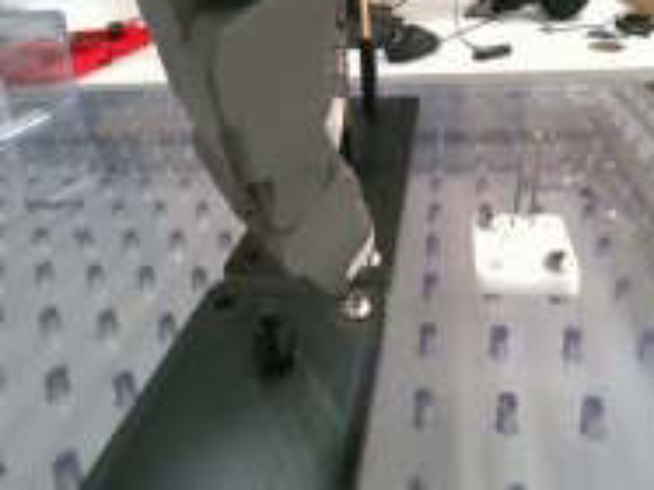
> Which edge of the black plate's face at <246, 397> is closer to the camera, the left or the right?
Right.
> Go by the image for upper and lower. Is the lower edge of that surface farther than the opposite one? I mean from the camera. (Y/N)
N
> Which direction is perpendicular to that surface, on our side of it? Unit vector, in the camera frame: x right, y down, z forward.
[-0.09, -0.87, -0.48]
